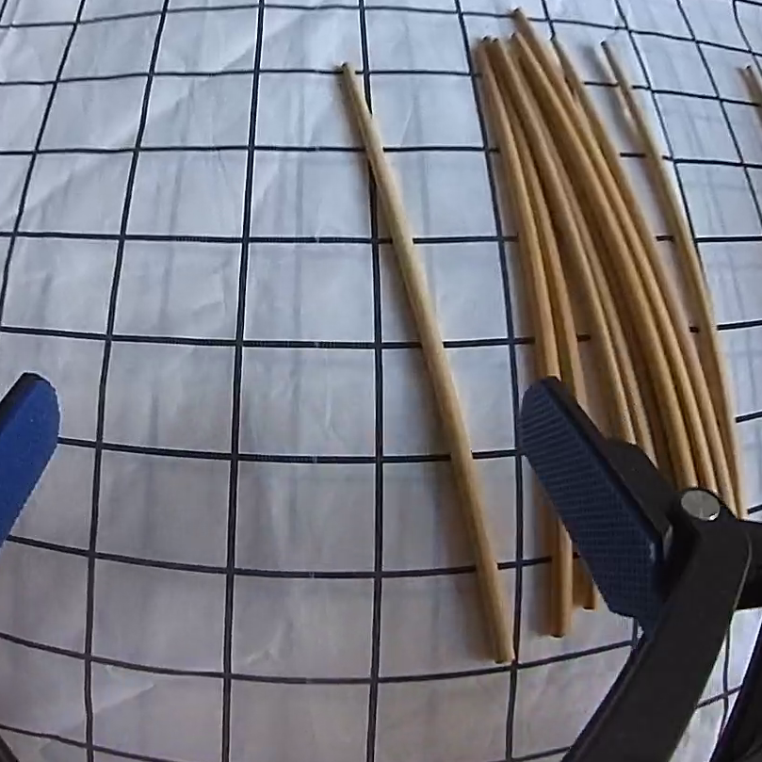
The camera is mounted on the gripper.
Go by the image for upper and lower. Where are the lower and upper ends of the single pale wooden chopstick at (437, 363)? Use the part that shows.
(506, 664) and (346, 63)
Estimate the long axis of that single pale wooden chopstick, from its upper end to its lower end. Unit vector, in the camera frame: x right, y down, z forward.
[0.24, 0.96, -0.14]
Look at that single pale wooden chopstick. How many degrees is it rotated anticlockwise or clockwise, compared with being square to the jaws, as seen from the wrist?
15 deg anticlockwise.
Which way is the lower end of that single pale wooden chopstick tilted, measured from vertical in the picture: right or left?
Right.
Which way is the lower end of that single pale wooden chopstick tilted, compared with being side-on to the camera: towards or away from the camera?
Towards.
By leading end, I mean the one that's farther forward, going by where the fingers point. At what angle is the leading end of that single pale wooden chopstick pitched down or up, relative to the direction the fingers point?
48 deg up.
